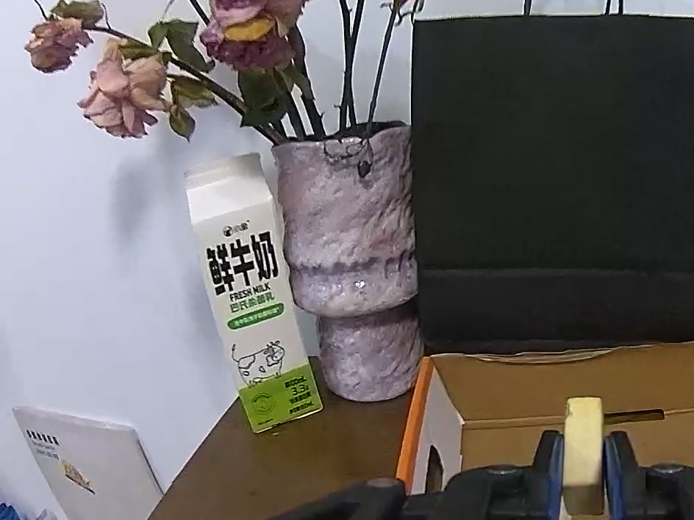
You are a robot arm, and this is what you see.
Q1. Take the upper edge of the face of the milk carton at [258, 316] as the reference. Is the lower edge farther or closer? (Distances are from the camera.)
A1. Farther.

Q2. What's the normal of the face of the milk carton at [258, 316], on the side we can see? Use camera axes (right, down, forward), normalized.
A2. x=0.29, y=0.22, z=-0.93

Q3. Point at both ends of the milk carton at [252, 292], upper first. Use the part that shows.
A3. [227, 158] and [290, 423]

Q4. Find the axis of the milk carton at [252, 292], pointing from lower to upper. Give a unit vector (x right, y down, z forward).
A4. x=-0.18, y=-0.95, z=-0.25

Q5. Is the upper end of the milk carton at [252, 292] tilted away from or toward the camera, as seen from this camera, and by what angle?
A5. Toward by 16 degrees.

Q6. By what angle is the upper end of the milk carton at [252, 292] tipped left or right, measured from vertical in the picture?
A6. Left by 13 degrees.

